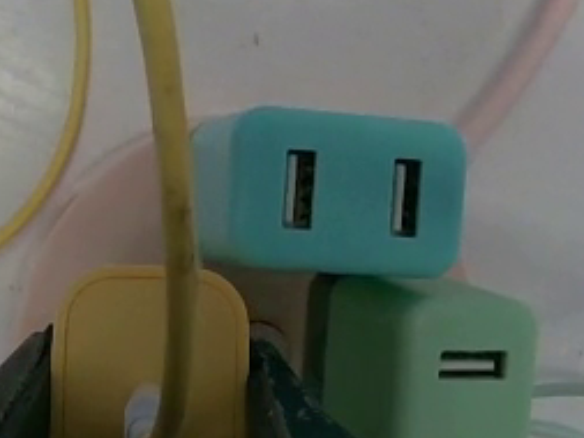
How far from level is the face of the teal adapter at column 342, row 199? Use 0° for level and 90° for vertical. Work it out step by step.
Normal (right, down, forward): [0.29, 0.05, -0.96]
Up: [0.29, 0.05, -0.96]
Result: 0 degrees

